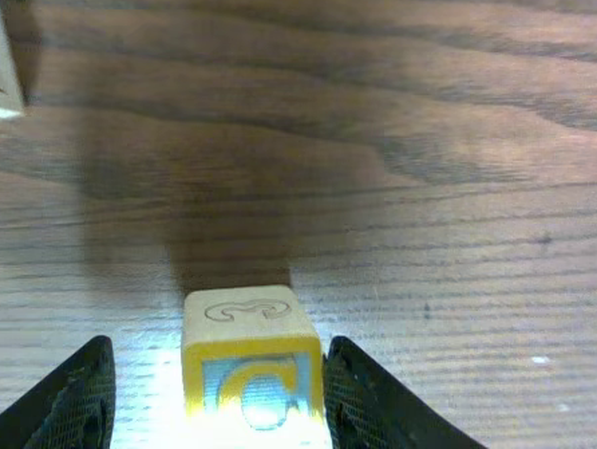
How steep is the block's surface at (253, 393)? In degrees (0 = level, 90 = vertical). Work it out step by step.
Normal (right, down, forward): (0.19, 0.09, -0.98)
Up: (0.22, 0.19, -0.96)
Result: 6 degrees
